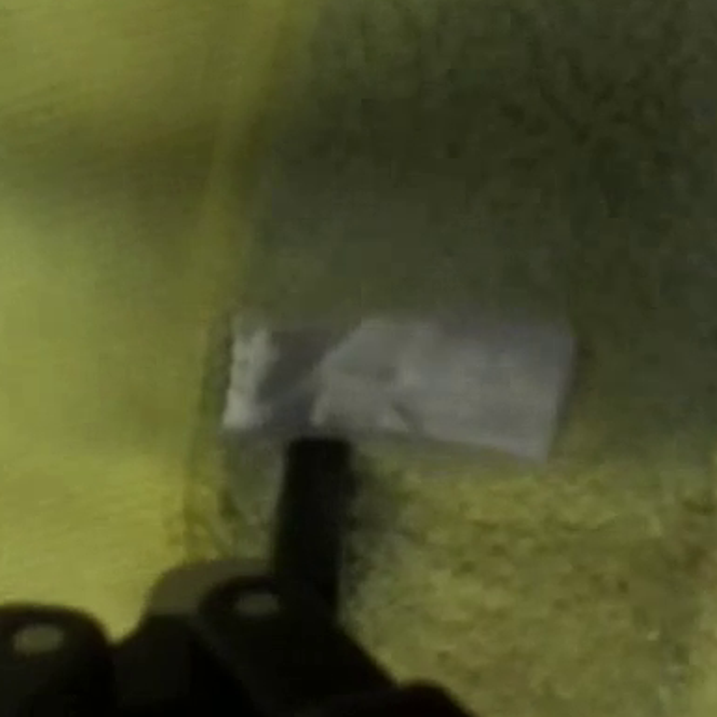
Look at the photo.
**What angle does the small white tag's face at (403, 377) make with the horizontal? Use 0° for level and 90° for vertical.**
6 degrees

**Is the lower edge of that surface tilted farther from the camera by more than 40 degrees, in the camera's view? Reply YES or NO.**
NO

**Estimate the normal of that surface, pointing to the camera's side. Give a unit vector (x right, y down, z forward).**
x=-0.01, y=0.31, z=-0.95

